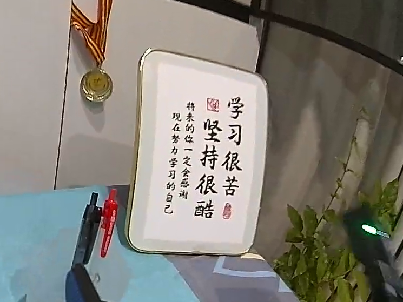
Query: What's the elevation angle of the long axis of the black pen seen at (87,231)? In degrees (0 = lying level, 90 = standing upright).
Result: 53°
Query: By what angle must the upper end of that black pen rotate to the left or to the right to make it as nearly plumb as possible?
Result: 0°
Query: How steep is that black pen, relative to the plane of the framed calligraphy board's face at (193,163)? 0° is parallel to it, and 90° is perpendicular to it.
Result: 11°
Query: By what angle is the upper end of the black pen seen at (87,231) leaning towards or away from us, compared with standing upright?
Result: 37° away
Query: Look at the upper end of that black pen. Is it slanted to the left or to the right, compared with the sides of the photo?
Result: Right
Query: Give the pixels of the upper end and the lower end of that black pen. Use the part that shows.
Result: (96,192) and (78,270)
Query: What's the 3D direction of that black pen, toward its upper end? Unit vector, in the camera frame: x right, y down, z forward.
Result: x=0.13, y=-0.95, z=0.28
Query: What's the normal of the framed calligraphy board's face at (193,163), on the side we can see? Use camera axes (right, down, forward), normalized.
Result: x=0.47, y=0.00, z=-0.88
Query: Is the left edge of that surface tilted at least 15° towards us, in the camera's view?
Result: Yes
